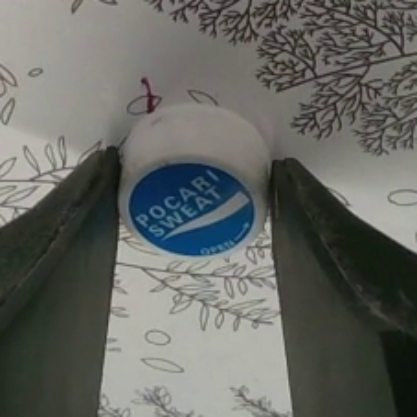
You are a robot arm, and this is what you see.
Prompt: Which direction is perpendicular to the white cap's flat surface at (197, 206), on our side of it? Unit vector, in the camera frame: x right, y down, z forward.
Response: x=-0.04, y=0.67, z=-0.74

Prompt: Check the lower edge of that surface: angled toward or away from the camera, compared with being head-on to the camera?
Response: Away from the camera.

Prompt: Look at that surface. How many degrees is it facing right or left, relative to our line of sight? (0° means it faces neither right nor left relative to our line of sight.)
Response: Left by 4 degrees.

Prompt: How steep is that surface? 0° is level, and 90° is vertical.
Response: 1 degree.

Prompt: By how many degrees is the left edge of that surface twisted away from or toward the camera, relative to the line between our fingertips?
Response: Away from the camera by 3 degrees.

